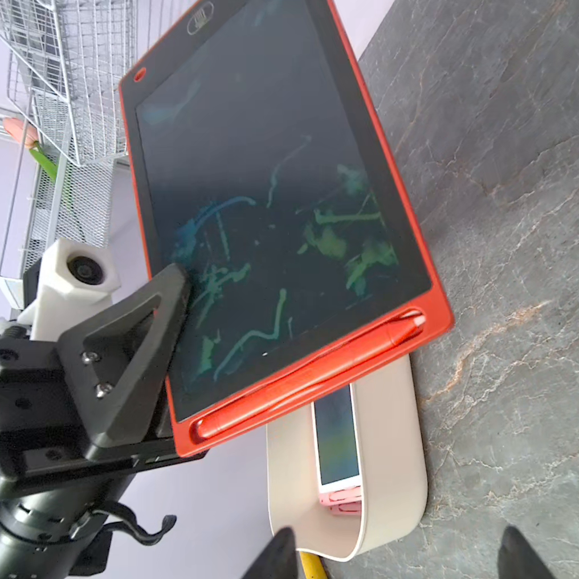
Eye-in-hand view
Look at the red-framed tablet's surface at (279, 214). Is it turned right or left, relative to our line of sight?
Left.

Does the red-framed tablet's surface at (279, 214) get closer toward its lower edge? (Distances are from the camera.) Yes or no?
Yes.

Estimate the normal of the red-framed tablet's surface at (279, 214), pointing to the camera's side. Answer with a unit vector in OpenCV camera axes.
[-0.63, -0.21, -0.75]

